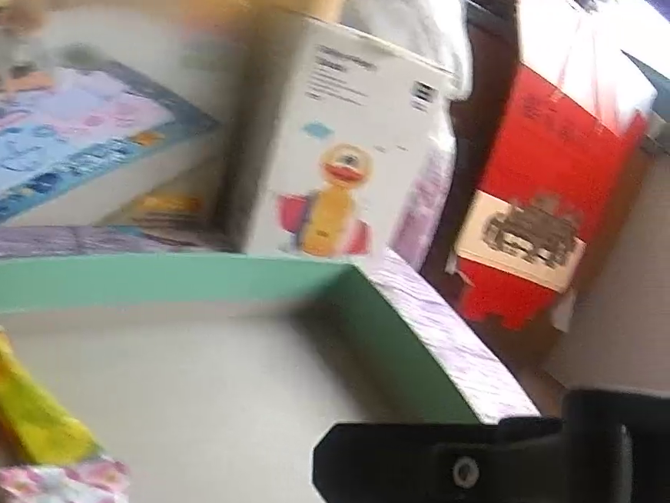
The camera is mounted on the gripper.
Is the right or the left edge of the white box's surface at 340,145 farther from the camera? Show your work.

Normal (right, down, forward): [0.30, 0.51, -0.80]
Result: Right

